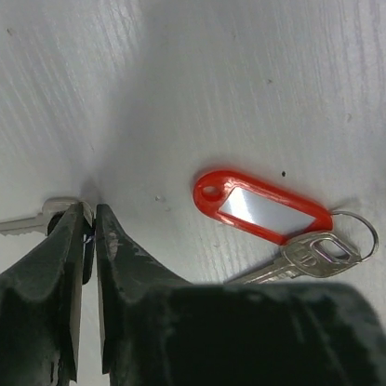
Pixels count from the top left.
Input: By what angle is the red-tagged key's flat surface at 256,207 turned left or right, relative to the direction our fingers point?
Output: 18 degrees left.
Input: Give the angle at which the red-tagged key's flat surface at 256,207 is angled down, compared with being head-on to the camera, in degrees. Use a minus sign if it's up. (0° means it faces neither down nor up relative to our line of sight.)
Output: 41
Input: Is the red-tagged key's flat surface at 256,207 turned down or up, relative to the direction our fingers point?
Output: Up.
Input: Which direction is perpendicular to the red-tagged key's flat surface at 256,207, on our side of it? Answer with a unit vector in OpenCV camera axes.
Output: [-0.08, 0.63, -0.77]
